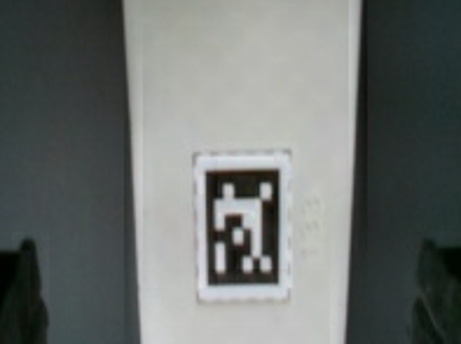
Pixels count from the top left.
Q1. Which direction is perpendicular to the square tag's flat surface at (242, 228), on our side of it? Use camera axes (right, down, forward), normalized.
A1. [0.06, 0.39, -0.92]

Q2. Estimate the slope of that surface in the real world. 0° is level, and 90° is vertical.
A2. 1 deg.

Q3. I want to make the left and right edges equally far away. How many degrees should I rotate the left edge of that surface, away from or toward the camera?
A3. Turn it away from the camera by 6 deg.

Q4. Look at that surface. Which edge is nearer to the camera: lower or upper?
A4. Upper.

